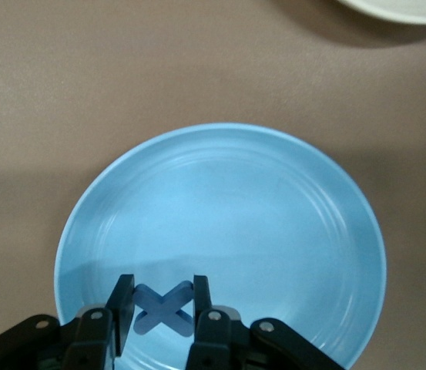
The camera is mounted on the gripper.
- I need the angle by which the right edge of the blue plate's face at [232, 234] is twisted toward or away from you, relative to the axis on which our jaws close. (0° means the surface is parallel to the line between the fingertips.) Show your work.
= Normal (right, down, forward): (0.11, 0.21, -0.97)
Line between the fingertips: (0.99, -0.02, 0.10)
Result: 0°
